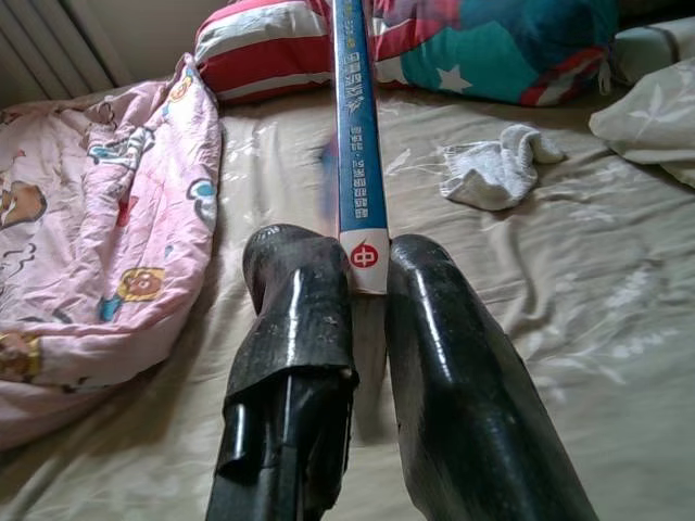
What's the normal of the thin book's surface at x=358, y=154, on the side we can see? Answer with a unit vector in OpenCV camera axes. (-0.13, -0.52, -0.84)
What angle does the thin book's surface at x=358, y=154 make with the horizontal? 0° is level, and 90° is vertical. 13°
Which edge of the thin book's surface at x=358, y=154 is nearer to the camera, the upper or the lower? lower
